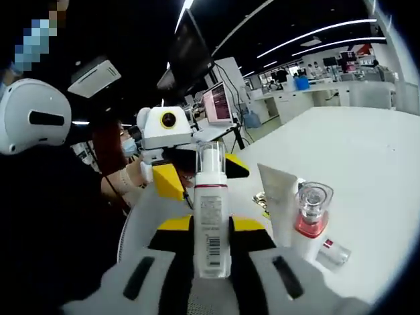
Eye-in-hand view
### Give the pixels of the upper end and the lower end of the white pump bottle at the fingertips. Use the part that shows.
<210, 142> and <213, 278>

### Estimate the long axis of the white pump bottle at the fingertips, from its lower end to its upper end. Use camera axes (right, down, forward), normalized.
(-0.01, -0.94, 0.33)

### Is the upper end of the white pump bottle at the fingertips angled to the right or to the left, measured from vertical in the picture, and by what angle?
1° to the left

